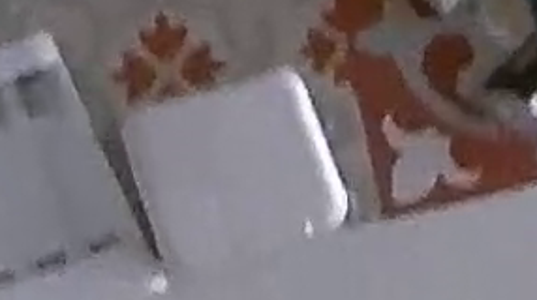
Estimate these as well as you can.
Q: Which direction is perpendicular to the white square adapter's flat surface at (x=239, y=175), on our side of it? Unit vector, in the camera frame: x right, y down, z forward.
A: x=0.05, y=-0.07, z=-1.00
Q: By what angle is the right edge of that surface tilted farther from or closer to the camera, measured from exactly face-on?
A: Farther from the camera by 2°
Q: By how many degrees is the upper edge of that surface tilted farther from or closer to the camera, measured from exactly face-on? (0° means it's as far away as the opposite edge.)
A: Farther from the camera by 3°
